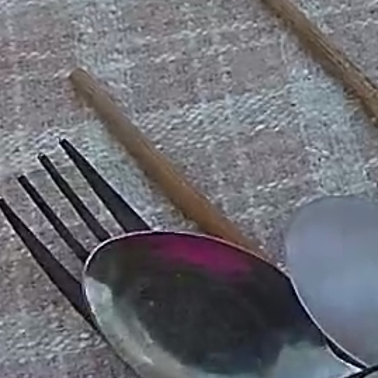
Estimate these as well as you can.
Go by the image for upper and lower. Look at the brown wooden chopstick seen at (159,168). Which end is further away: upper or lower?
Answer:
Upper
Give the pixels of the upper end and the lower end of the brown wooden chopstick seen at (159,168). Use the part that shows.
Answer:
(70,71) and (253,261)
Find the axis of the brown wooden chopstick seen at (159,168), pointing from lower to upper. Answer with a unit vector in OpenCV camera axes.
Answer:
[-0.69, -0.69, 0.22]
